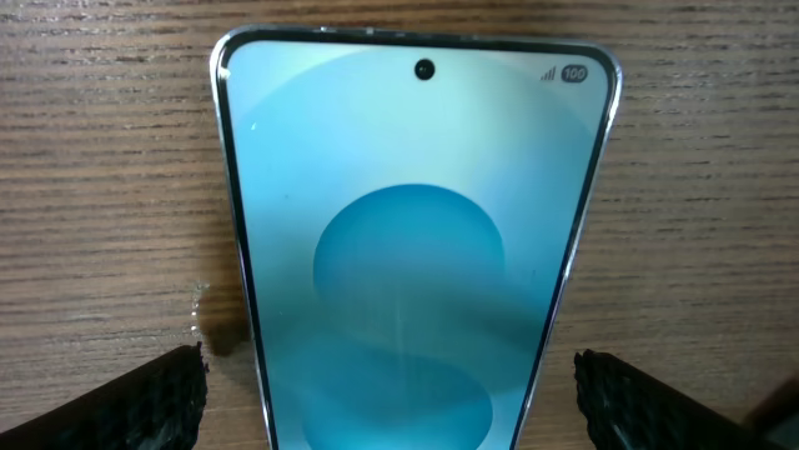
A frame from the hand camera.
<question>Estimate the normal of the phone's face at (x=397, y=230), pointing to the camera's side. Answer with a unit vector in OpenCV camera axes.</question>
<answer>(0.07, 0.46, -0.89)</answer>
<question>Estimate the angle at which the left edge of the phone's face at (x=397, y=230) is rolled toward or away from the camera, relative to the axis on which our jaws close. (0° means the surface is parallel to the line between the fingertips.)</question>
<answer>Toward the camera by 5°.</answer>
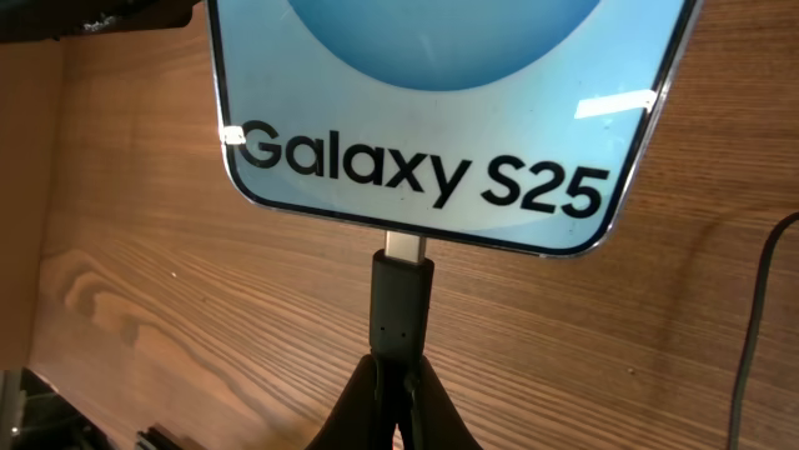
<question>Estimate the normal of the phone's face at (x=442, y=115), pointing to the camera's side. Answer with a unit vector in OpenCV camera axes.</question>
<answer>(-0.20, 0.43, -0.88)</answer>
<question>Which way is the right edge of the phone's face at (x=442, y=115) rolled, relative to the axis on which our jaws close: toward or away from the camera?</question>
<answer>Toward the camera.</answer>
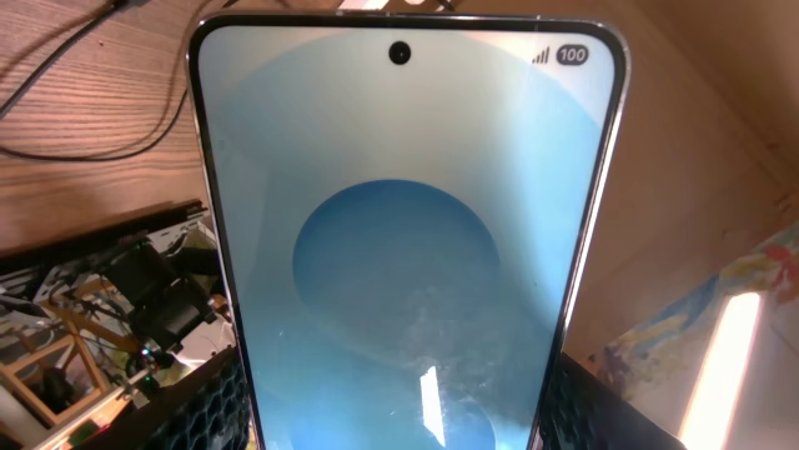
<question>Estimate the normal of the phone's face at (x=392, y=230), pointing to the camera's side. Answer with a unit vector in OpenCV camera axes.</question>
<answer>(-0.03, 0.39, -0.92)</answer>
